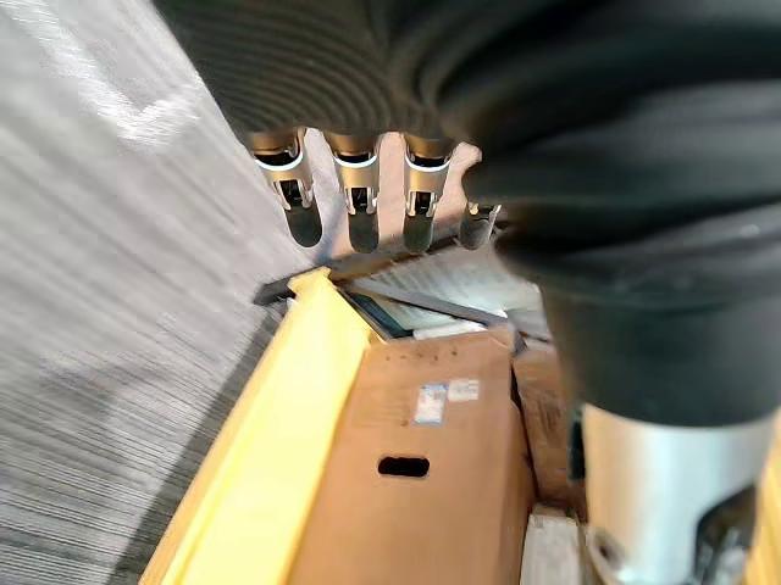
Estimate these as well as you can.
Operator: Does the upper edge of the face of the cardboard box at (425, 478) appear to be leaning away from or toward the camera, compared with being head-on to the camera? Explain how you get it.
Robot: Normal (right, down, forward): x=-0.52, y=-0.65, z=-0.56
Result: away from the camera
